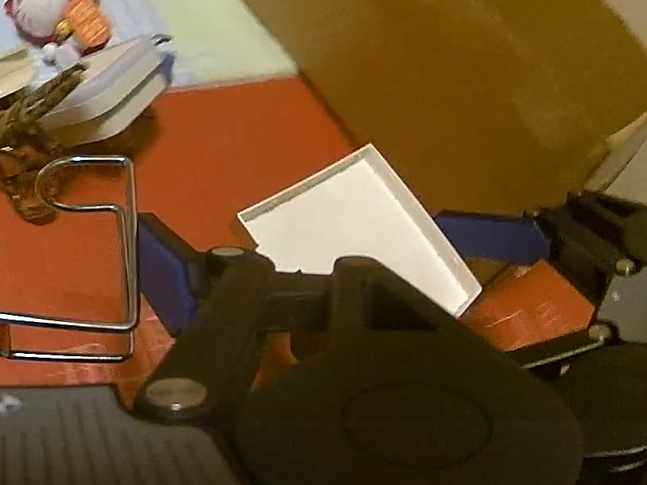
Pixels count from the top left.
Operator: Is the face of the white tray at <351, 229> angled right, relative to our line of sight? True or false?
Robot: true
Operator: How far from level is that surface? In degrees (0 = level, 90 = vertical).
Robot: 4 deg
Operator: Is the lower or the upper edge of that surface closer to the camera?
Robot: the lower edge
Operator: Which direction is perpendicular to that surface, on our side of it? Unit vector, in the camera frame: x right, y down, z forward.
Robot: x=0.50, y=-0.47, z=-0.73
